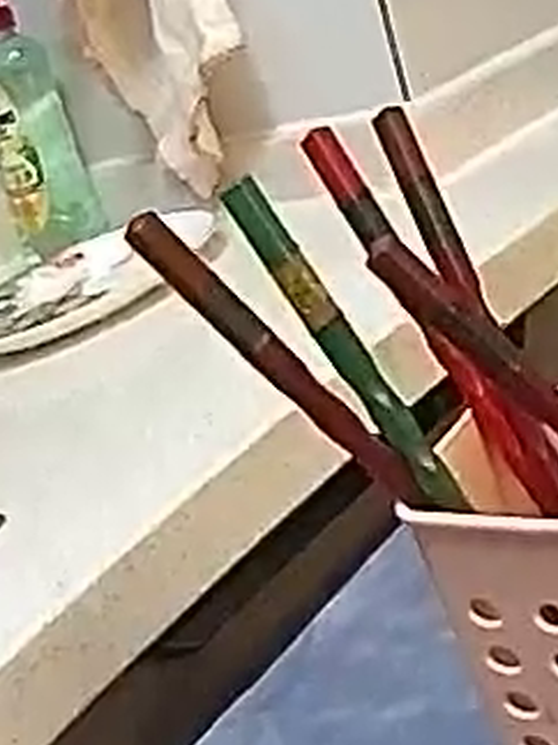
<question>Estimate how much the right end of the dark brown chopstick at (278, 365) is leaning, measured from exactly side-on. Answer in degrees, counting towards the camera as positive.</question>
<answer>-20</answer>
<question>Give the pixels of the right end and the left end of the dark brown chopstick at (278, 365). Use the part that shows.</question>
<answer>(430, 508) and (131, 220)</answer>
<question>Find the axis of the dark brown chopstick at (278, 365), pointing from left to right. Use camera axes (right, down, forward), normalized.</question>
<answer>(0.69, 0.64, 0.34)</answer>
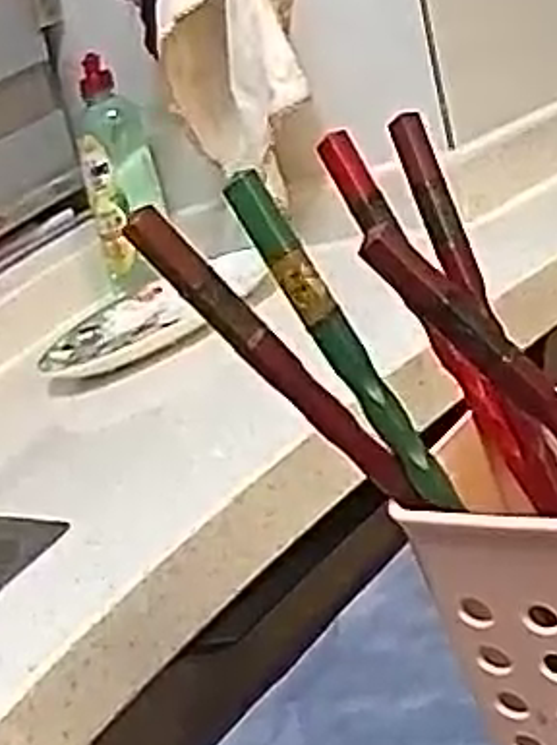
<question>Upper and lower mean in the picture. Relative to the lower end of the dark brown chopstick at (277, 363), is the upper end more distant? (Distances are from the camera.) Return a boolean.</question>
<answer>False</answer>
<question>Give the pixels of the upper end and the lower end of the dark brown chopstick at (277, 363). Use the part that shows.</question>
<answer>(134, 213) and (427, 511)</answer>
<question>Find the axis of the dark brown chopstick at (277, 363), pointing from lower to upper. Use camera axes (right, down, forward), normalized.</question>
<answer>(-0.69, -0.66, -0.30)</answer>
